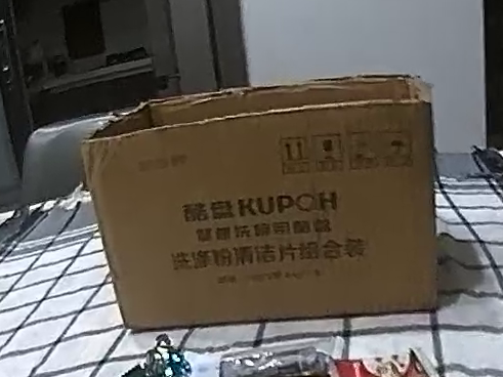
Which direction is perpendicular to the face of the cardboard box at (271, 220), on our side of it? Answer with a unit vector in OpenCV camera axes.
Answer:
x=-0.17, y=0.32, z=-0.93
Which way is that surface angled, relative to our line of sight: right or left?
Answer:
Left.
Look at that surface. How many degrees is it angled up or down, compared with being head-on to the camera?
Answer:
Down by 22 degrees.
